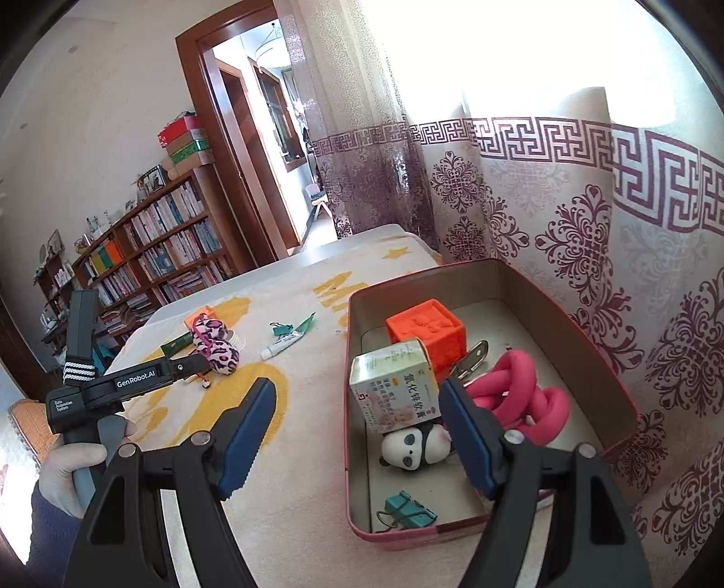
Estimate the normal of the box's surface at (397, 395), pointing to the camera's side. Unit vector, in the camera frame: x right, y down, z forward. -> x=-0.05, y=0.18, z=-0.98
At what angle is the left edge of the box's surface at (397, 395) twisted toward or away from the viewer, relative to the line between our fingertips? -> away by 4 deg
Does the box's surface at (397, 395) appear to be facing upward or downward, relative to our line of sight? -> down
